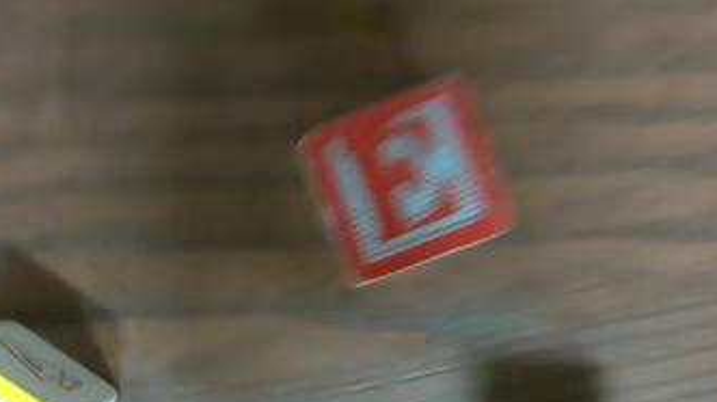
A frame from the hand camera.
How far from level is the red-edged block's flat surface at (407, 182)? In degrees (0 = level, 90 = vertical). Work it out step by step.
Normal (right, down, forward): x=0.03, y=-0.09, z=-1.00
Up: x=0.02, y=-0.09, z=-1.00
Result: 1 degree

